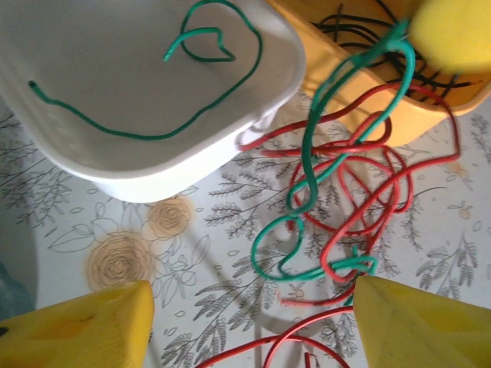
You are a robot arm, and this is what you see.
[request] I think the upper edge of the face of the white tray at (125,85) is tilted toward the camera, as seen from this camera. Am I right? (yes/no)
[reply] no
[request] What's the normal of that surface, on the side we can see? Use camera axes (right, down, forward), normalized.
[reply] x=0.13, y=-0.40, z=-0.91
